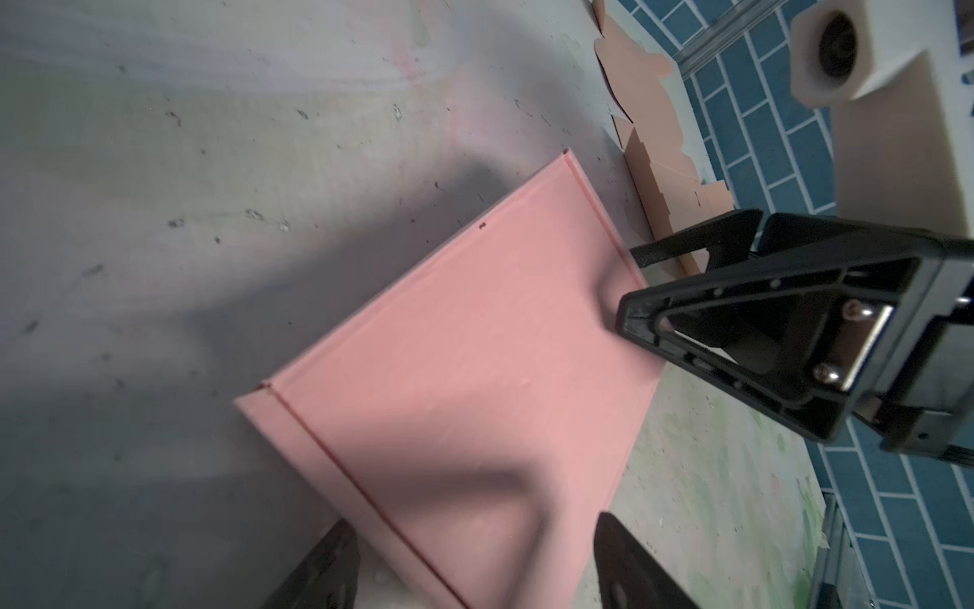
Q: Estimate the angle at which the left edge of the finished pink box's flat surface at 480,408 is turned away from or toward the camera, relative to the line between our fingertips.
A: 34 deg toward
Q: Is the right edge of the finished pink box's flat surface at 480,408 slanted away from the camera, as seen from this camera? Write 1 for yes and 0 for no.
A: 1
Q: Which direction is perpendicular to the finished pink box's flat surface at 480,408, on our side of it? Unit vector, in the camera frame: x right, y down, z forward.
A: (0.59, -0.28, -0.76)
